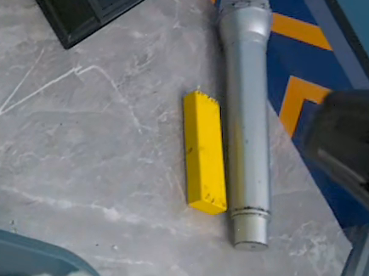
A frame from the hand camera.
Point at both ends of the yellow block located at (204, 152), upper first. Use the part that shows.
(199, 91) and (209, 214)
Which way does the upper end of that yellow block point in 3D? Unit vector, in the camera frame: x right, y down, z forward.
[-0.06, -0.91, 0.41]
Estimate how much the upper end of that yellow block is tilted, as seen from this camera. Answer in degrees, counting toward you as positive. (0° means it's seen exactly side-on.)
-23
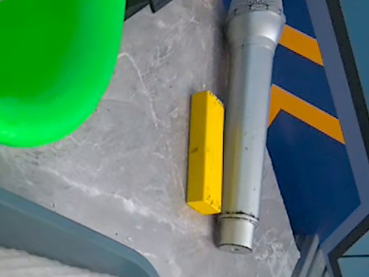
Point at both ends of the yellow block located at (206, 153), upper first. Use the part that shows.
(208, 91) and (204, 214)
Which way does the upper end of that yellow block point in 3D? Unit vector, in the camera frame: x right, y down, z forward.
[0.02, -0.92, 0.40]
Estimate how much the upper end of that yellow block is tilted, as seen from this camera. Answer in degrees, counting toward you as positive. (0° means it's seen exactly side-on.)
-23
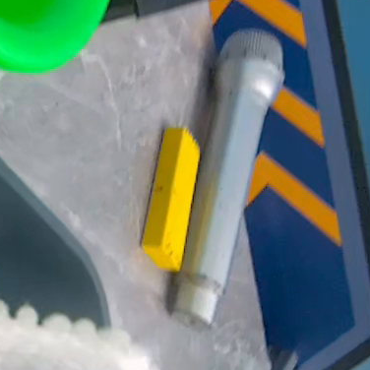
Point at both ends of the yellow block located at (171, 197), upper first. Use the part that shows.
(183, 127) and (159, 267)
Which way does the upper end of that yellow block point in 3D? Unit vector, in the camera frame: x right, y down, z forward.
[0.17, -0.88, 0.44]
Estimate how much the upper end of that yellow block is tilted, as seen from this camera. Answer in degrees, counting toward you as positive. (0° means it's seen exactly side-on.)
-25
